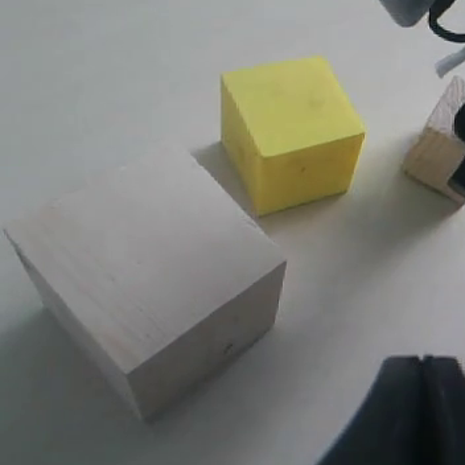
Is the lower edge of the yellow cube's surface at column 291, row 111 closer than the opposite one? yes
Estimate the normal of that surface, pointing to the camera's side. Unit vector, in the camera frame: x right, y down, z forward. (0.01, -0.50, -0.86)
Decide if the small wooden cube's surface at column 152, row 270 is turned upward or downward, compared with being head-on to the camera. up
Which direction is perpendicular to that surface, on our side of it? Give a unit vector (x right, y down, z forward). (0.01, -0.48, -0.88)
